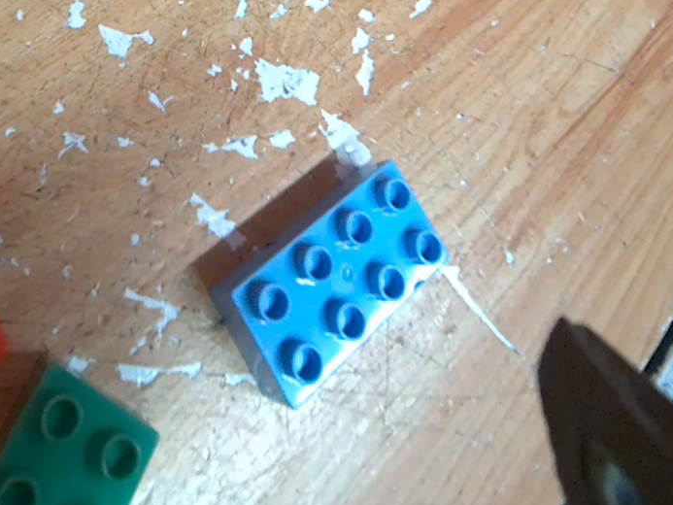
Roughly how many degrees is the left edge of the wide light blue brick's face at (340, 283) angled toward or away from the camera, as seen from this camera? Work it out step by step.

Normal (right, down, forward): x=0.42, y=-0.07, z=-0.90
Result: 25 deg toward the camera

